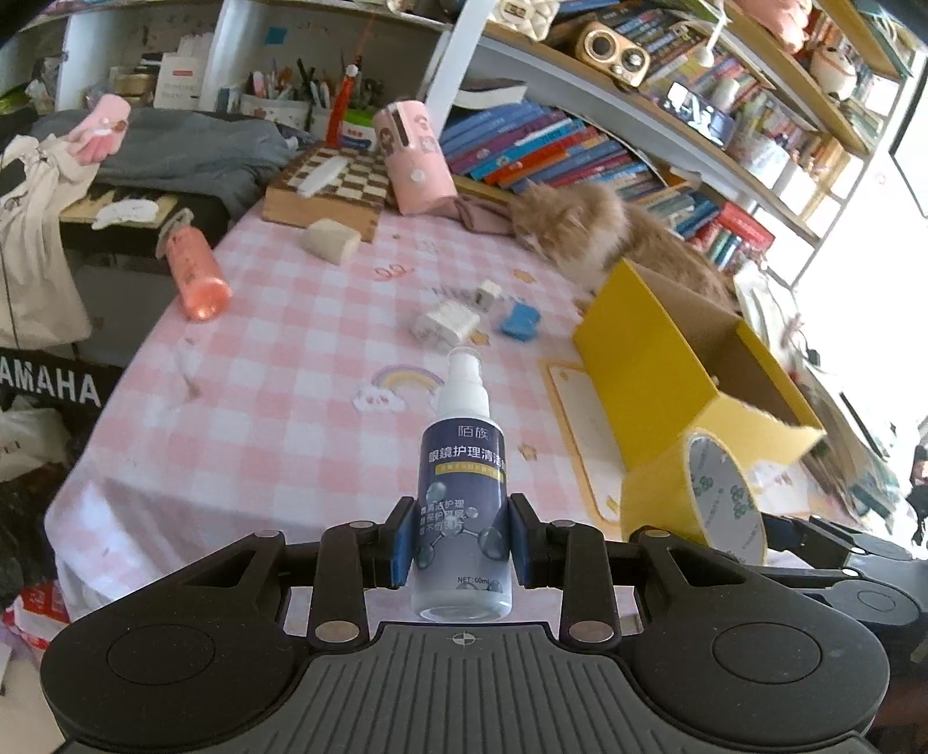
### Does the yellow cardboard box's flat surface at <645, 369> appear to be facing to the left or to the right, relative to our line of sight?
left

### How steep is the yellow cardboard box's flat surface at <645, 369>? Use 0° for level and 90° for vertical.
89 degrees

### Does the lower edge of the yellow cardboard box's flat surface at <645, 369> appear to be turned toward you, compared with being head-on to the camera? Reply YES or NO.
YES

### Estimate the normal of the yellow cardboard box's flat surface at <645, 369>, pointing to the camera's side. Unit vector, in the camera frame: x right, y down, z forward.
x=-0.93, y=-0.20, z=-0.31

